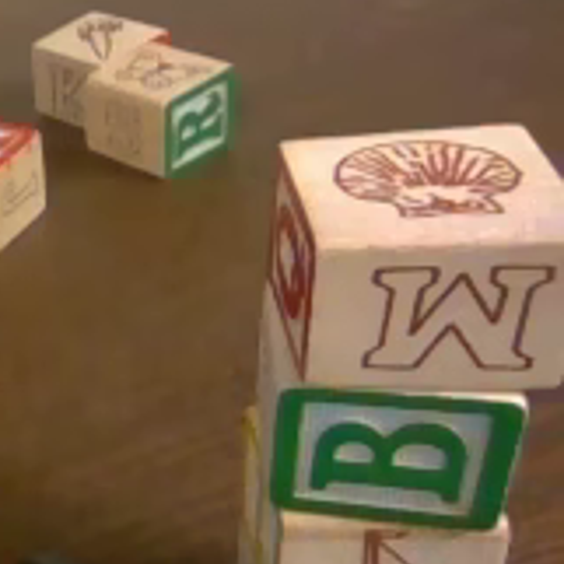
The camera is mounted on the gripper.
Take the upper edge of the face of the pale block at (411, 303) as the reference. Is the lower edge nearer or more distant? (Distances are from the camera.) More distant
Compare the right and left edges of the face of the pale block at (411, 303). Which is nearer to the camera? Left
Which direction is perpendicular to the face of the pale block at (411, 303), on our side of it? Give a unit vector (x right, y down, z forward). [0.15, 0.56, -0.81]
